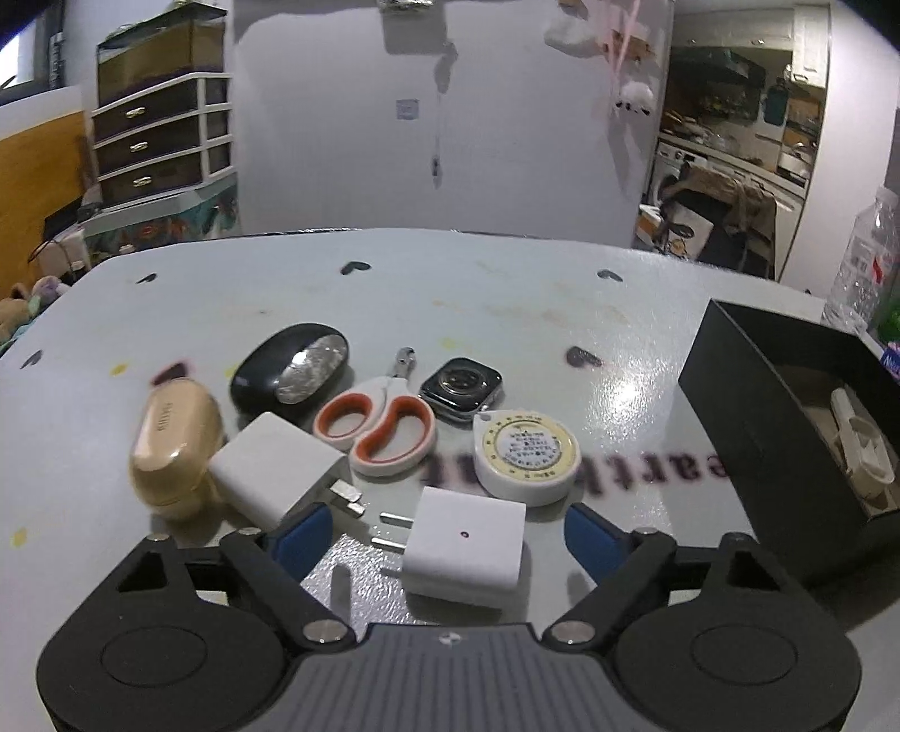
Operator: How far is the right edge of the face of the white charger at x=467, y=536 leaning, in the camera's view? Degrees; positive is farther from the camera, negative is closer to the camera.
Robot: 6
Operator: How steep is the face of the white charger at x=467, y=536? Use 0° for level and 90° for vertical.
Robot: 0°
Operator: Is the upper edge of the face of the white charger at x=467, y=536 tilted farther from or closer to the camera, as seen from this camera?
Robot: Farther
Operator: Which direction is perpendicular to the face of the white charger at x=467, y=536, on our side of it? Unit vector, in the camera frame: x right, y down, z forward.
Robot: (0.05, -0.80, -0.60)
